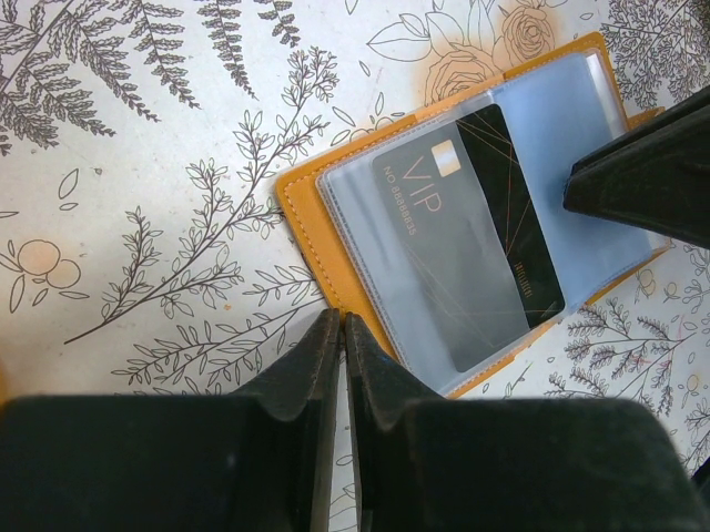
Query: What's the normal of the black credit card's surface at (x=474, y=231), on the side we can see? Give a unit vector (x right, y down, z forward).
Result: (0.33, 0.05, -0.94)
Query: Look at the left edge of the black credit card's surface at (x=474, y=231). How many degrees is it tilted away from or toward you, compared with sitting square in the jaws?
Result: toward by 18 degrees
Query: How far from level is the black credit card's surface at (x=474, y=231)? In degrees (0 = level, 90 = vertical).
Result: 3 degrees
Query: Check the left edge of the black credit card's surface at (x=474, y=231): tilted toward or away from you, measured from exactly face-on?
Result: toward
